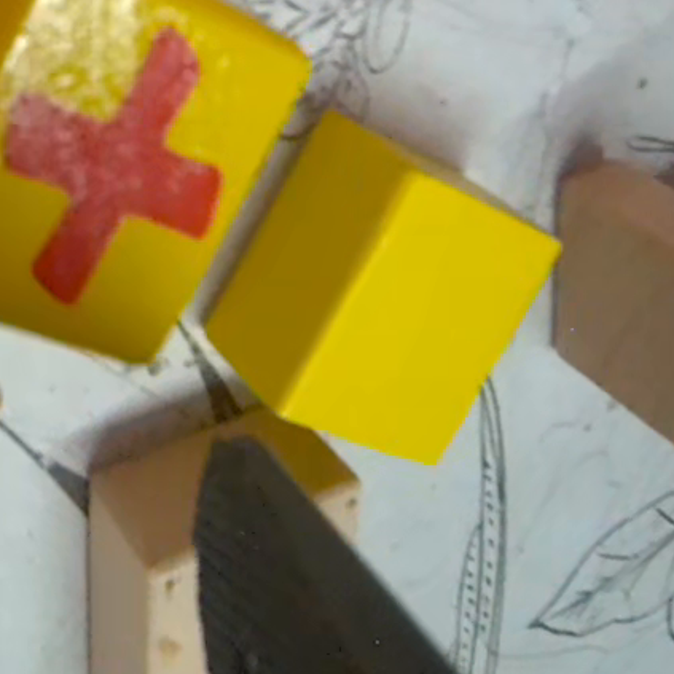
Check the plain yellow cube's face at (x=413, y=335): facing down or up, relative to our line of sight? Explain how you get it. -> Normal (right, down, forward): [0.61, 0.54, -0.58]
Result: down
